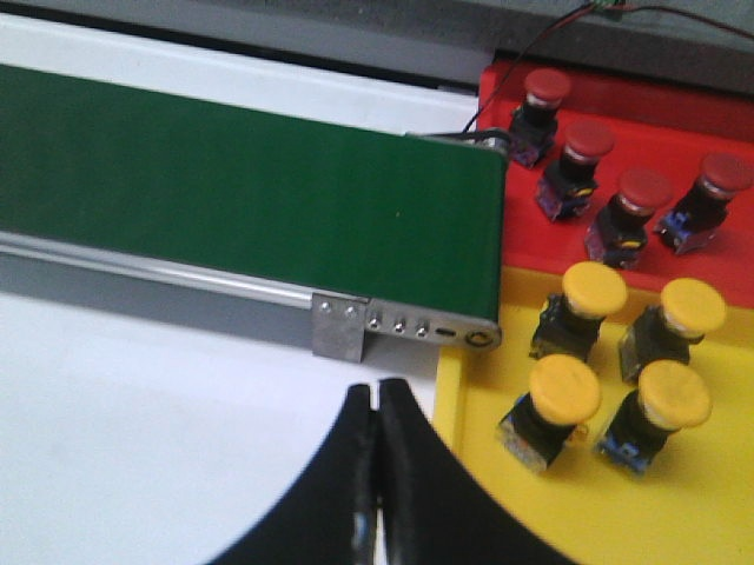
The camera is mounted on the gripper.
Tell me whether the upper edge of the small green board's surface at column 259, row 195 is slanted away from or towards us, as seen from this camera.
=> away
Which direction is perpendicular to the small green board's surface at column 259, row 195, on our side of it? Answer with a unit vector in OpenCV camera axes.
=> [0.08, -0.59, -0.80]
